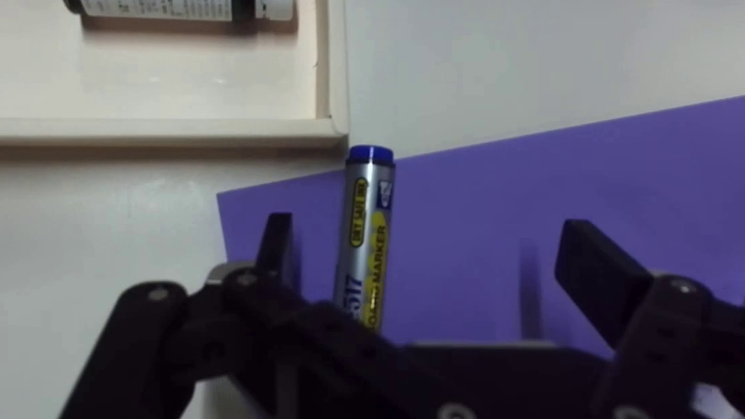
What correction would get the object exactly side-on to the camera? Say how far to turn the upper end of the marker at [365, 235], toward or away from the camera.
turn it 3° toward the camera
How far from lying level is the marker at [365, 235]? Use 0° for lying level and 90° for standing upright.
1°
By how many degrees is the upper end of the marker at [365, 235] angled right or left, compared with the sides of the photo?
6° right
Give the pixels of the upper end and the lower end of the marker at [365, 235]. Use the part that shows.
[374, 145] and [355, 329]
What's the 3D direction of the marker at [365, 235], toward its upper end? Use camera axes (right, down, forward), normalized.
x=0.10, y=-0.99, z=0.11
